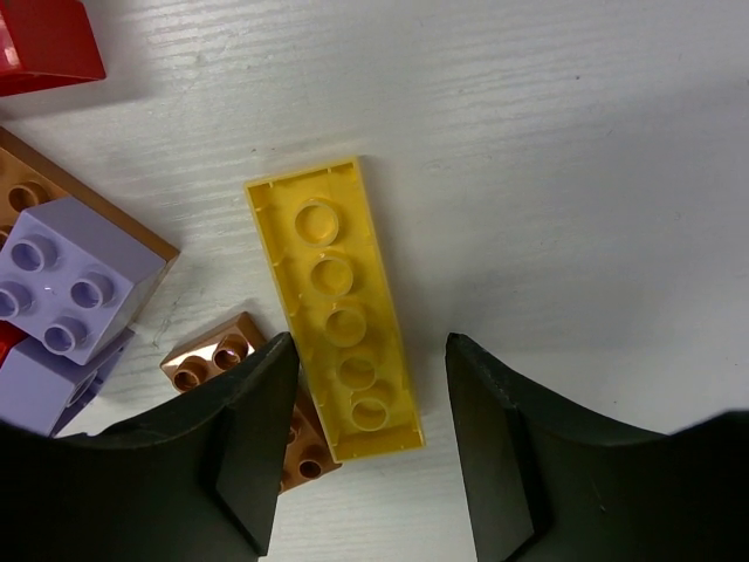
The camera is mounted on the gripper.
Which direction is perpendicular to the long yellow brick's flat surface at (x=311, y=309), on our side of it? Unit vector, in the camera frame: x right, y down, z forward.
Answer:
x=0.01, y=0.33, z=-0.94
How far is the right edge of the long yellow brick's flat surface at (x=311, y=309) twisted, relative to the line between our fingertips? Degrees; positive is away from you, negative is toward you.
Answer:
1
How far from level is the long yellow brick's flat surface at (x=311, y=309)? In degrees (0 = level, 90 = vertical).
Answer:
2°
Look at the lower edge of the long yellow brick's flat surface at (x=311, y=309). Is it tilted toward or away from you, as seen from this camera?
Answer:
Away from me
